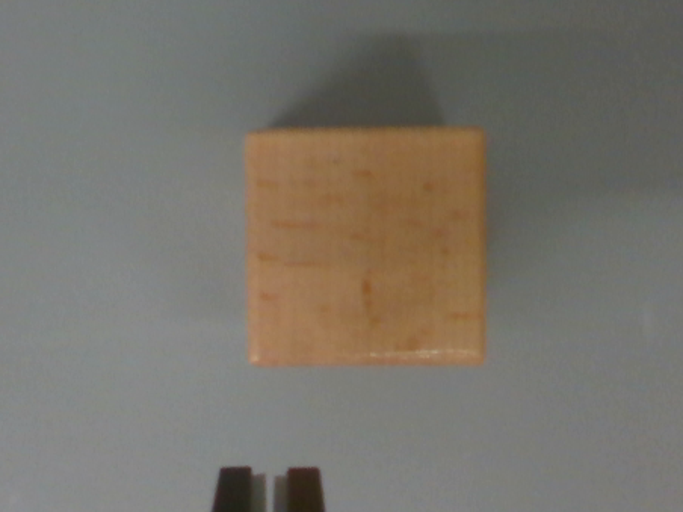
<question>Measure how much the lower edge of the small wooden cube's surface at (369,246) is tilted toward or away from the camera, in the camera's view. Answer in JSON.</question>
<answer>{"direction": "away", "degrees": 7}</answer>
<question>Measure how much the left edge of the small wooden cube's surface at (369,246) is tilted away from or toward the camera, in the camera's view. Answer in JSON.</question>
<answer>{"direction": "toward", "degrees": 4}</answer>
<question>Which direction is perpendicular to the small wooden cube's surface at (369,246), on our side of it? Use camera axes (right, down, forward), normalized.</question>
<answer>(0.04, 0.12, -0.99)</answer>
